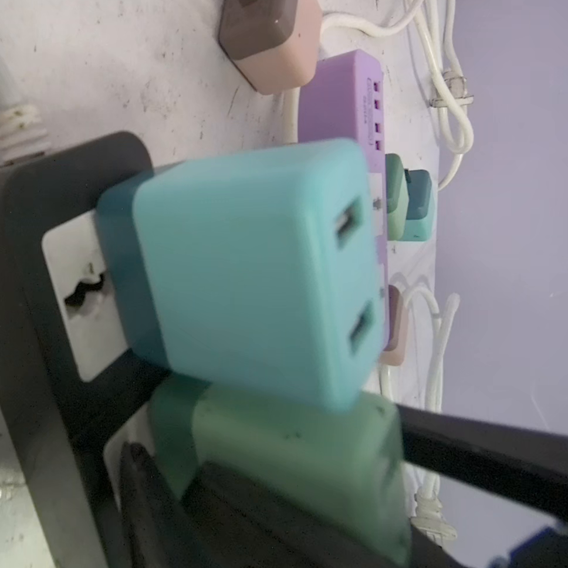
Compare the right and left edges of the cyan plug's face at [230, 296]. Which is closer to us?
Right
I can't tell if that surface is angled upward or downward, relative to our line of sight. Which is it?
Down
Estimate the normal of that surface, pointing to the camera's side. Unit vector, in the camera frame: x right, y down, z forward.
(-0.34, 0.43, -0.83)
